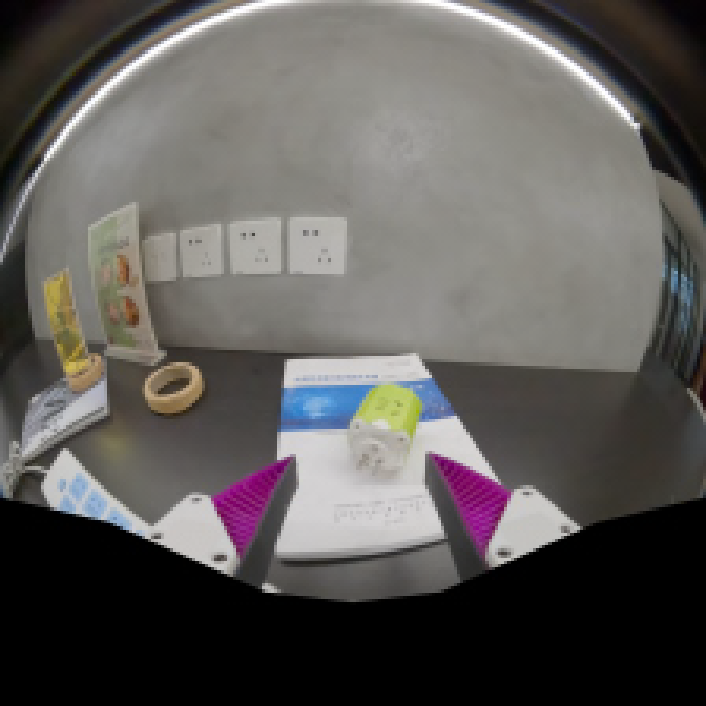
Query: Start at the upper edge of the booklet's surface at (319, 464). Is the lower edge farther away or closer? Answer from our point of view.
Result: closer
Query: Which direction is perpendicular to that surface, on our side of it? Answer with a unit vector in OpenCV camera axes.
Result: x=0.03, y=-0.86, z=-0.51
